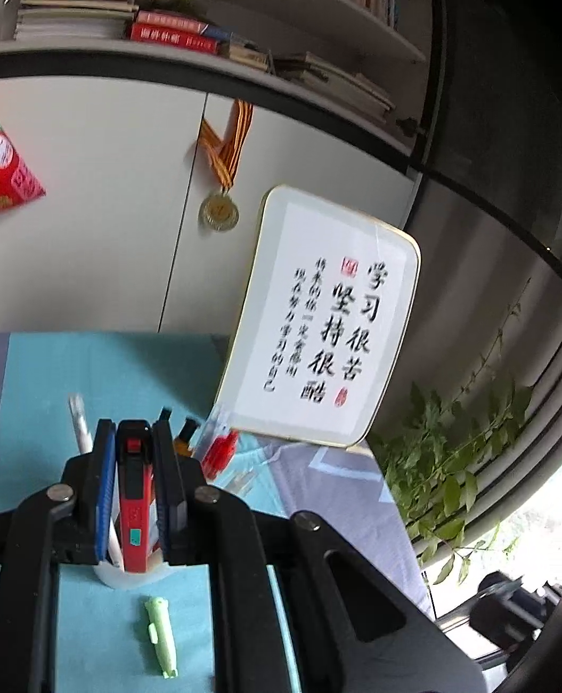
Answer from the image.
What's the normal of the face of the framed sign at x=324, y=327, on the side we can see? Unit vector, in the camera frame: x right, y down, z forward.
(0.31, 0.26, -0.92)

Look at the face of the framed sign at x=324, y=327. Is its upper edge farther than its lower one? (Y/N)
N

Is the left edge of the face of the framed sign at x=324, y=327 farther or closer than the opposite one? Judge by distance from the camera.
Closer

